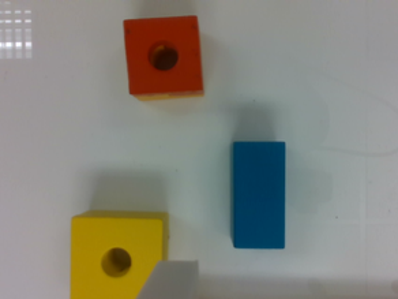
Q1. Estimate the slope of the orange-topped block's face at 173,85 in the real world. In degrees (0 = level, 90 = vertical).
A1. 1 degree

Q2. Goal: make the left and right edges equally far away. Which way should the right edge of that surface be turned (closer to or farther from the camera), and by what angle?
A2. turn it 6 degrees farther from the camera

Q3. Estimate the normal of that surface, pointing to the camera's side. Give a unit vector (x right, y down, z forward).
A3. (-0.05, 0.02, -1.00)

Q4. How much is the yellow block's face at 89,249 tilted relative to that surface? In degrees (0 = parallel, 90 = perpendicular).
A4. 2 degrees

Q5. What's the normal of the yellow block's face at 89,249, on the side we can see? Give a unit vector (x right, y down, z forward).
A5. (-0.06, -0.01, -1.00)

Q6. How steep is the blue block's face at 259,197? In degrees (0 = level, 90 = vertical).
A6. 1 degree

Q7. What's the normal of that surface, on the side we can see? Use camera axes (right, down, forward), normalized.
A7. (-0.06, 0.01, -1.00)

